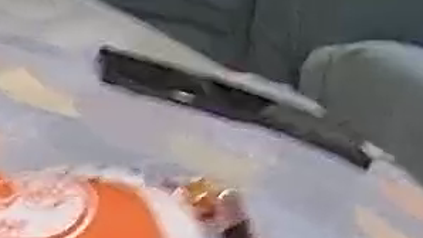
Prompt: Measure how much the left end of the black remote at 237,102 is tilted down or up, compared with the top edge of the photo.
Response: 18 deg up

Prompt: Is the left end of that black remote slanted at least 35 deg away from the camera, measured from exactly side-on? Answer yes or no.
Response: No

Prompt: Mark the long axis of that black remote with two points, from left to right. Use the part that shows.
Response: 97,64 and 373,151

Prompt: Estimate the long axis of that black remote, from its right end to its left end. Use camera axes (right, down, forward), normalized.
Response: [-0.94, -0.22, -0.28]

